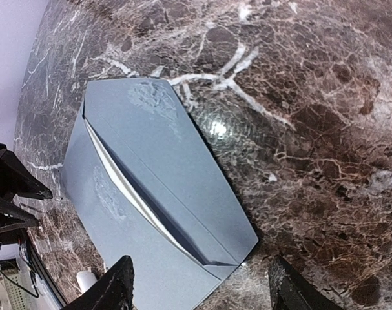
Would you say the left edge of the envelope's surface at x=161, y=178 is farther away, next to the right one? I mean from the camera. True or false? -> True
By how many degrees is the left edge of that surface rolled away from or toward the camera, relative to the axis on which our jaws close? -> Away by 32 degrees
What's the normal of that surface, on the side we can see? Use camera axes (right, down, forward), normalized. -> [-0.55, -0.07, -0.83]
